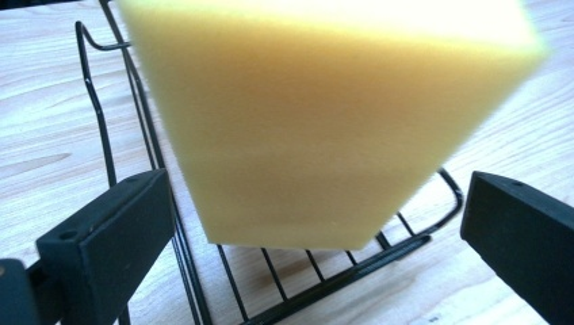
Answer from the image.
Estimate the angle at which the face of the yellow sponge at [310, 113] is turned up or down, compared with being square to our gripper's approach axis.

37° down

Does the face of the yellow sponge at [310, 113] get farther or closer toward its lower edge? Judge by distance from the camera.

Farther

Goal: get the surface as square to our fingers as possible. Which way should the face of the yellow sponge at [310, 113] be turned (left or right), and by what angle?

Turn it 1° right

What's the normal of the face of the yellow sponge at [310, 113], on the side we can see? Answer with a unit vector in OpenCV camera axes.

[-0.02, 0.83, -0.56]

